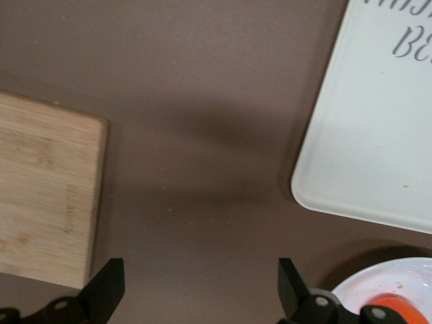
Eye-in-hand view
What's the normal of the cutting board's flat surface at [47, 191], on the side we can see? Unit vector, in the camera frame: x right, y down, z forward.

x=-0.03, y=0.31, z=-0.95

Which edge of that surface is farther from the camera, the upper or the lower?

The lower edge

